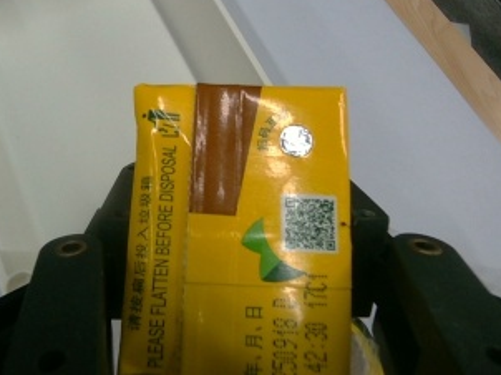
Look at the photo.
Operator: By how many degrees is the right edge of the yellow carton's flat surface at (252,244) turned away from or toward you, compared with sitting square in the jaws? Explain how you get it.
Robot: Normal (right, down, forward): (0.09, -0.15, -0.98)
Line between the fingertips: (0.99, 0.00, 0.13)
Result: toward me by 2 deg
